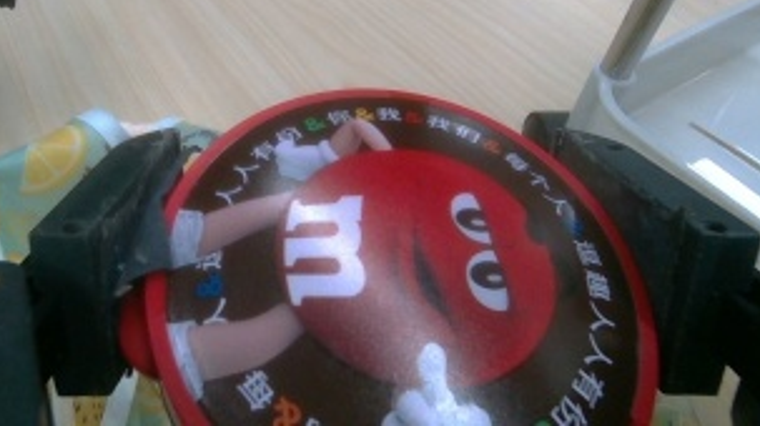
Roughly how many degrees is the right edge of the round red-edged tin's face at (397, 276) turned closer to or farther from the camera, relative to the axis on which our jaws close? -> 4 deg farther from the camera
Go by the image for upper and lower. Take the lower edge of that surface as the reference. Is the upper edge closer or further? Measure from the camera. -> further
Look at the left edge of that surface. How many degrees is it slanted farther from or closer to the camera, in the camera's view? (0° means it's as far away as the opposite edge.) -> 13 deg closer to the camera
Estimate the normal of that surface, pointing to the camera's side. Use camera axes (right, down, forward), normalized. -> x=0.17, y=-0.51, z=-0.84
